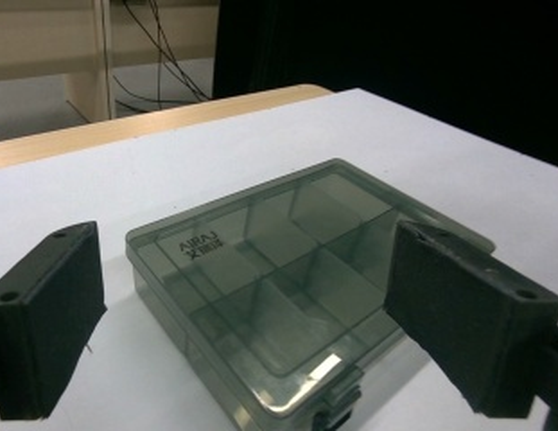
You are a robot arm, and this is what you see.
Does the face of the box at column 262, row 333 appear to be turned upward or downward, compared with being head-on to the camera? upward
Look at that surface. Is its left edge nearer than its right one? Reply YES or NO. YES
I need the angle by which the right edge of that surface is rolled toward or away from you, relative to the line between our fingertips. 5 degrees away from me
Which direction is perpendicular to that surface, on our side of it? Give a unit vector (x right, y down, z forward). x=0.18, y=-0.79, z=-0.58
